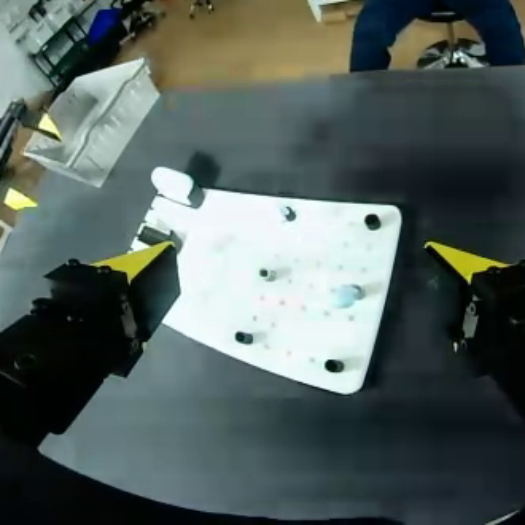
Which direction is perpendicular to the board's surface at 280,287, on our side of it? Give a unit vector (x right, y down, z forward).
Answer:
x=-0.47, y=-0.34, z=-0.82
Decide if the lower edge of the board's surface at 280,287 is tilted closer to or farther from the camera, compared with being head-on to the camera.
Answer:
Closer to the camera.
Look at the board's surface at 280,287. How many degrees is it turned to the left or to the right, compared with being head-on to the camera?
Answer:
26° to the left.
